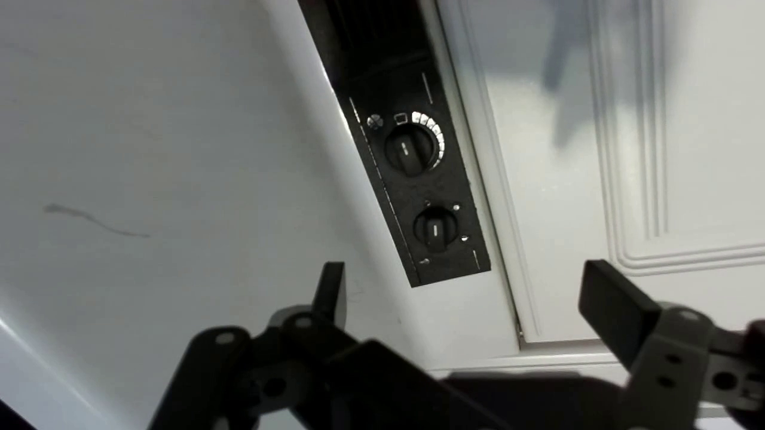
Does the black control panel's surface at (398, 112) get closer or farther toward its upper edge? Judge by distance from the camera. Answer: closer
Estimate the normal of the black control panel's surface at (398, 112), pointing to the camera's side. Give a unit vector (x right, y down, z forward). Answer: x=-0.04, y=0.50, z=-0.86
